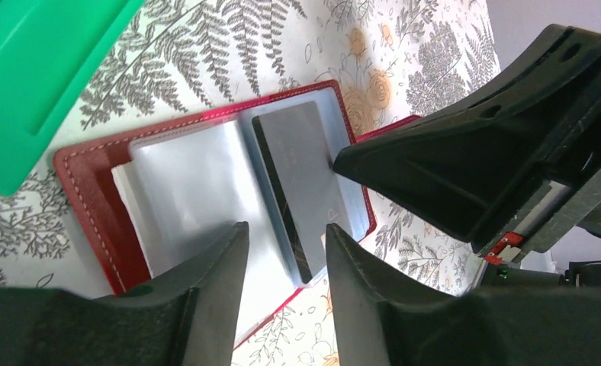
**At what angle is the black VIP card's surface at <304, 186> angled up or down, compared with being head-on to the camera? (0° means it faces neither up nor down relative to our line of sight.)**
Up by 3 deg

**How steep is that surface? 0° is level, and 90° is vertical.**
4 deg

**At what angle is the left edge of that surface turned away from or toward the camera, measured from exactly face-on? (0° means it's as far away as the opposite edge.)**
Toward by 49 deg

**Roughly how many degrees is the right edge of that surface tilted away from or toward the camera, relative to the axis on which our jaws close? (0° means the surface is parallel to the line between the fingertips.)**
Away by 47 deg

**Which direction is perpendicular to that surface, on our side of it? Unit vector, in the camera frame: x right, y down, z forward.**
[0.74, -0.04, -0.67]

